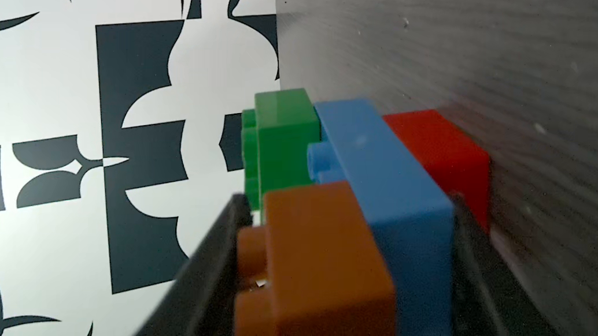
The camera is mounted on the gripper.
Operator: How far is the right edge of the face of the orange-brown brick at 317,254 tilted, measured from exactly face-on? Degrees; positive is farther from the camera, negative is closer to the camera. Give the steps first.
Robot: Normal (right, down, forward): [-0.08, -0.85, -0.53]
Result: -6
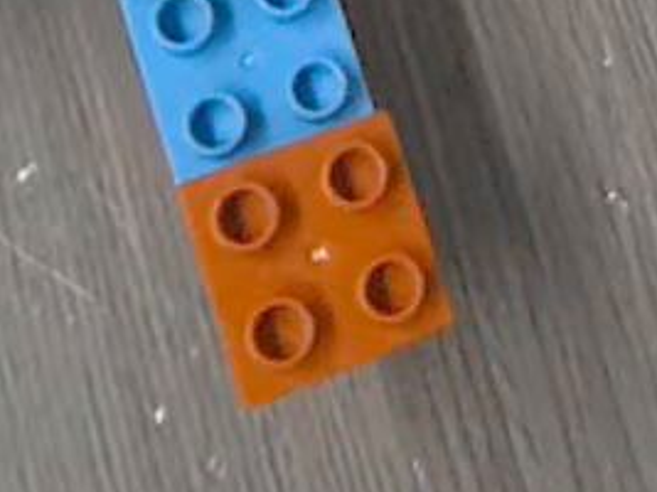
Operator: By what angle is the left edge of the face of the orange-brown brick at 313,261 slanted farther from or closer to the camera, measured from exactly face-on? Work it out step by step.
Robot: Normal (right, down, forward): [0.06, -0.09, -0.99]
Result: closer by 3°
